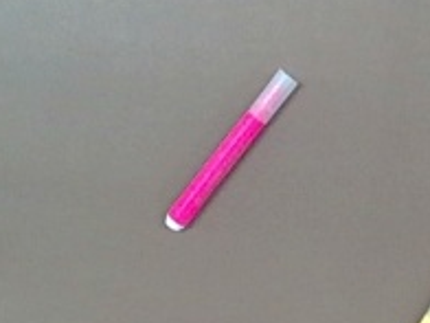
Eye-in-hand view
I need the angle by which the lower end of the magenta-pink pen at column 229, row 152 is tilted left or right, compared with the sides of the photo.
38 deg left.
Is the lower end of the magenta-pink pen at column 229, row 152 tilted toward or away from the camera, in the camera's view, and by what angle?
9 deg away from the camera.
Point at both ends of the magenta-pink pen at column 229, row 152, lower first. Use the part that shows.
column 169, row 227 and column 289, row 76
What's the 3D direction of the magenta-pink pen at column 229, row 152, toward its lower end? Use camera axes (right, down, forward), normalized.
x=-0.61, y=0.77, z=0.17
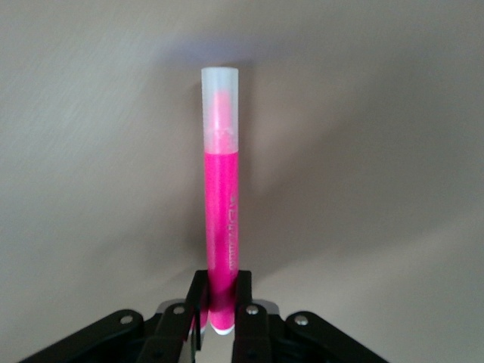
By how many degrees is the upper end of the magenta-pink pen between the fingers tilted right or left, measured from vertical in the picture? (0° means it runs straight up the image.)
0 deg.
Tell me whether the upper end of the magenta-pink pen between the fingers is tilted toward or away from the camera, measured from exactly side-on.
Toward the camera.
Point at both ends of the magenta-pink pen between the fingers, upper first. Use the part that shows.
column 220, row 67 and column 222, row 334
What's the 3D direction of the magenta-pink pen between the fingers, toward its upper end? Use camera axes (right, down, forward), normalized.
x=0.01, y=-0.97, z=-0.23
